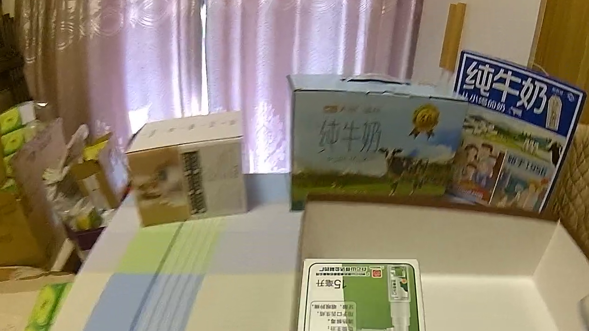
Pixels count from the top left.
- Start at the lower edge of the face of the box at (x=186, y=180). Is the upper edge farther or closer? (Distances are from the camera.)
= Closer
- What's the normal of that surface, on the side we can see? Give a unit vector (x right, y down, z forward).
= (0.17, 0.43, -0.89)
